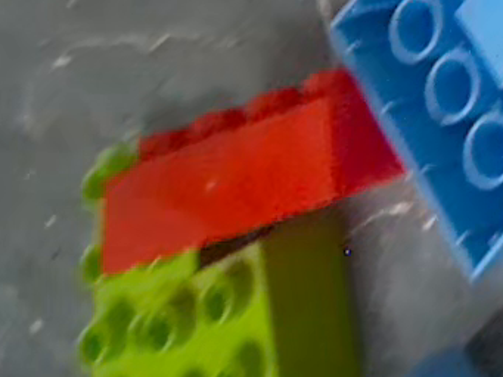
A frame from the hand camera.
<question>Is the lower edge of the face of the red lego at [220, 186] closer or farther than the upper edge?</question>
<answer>farther</answer>
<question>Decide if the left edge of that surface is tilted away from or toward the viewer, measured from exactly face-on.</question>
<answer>away</answer>
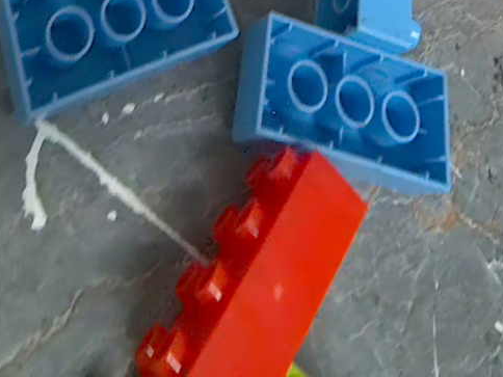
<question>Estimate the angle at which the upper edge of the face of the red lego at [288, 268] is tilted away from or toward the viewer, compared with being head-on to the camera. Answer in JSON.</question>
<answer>{"direction": "none", "degrees": 0}</answer>
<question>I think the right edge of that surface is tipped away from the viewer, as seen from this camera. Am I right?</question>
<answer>yes</answer>
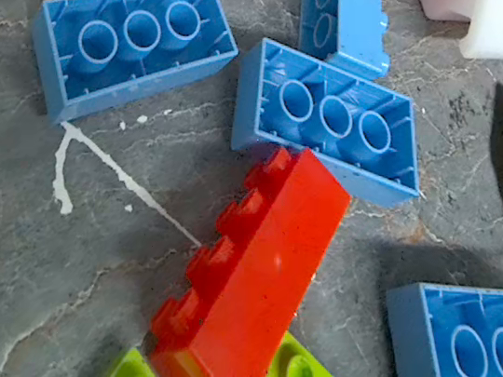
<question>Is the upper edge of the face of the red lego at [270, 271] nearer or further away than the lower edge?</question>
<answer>further away</answer>
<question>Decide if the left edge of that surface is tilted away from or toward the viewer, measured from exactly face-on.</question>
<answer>toward</answer>
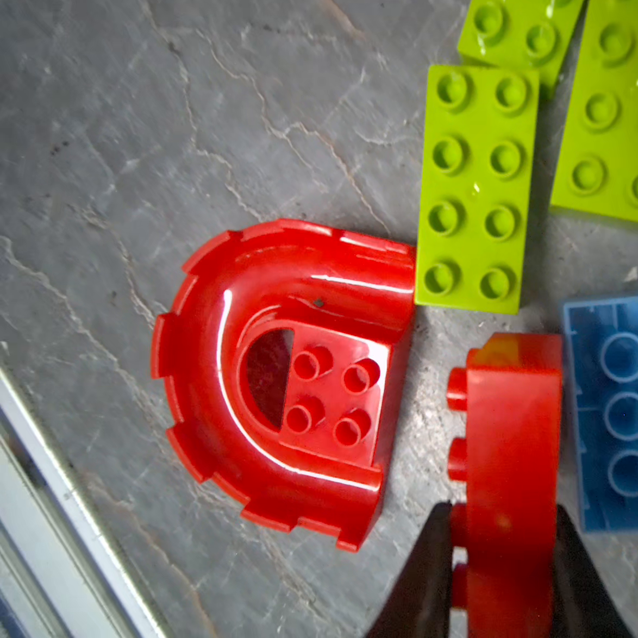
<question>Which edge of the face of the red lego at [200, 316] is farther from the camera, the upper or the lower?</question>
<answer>lower</answer>
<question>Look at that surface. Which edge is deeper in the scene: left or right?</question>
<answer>left</answer>
